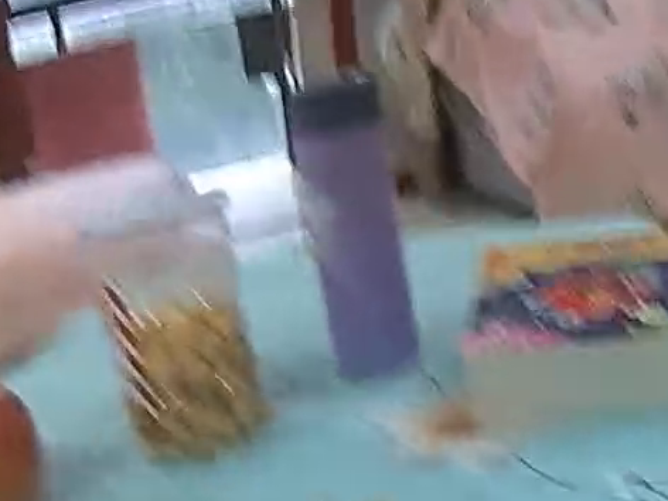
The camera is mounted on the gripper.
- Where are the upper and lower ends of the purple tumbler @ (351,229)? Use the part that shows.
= (330,82) and (379,375)
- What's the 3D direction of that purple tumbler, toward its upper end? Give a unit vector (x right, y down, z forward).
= (-0.18, -0.93, -0.31)
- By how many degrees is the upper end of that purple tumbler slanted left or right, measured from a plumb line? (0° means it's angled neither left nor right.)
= 1° right.
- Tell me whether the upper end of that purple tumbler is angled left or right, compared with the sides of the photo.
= Left.
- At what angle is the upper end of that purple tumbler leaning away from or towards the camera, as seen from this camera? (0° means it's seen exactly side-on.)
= 17° towards the camera.
